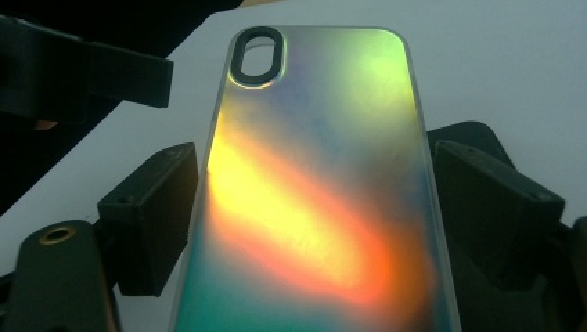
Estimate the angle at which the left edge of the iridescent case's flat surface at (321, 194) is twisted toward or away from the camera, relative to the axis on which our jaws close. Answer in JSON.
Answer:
{"direction": "away", "degrees": 2}
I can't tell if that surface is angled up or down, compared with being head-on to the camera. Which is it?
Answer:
Up.
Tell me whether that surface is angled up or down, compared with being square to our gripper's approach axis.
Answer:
Up.
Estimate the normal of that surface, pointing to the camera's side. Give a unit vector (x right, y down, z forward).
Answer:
(-0.03, -0.43, -0.90)
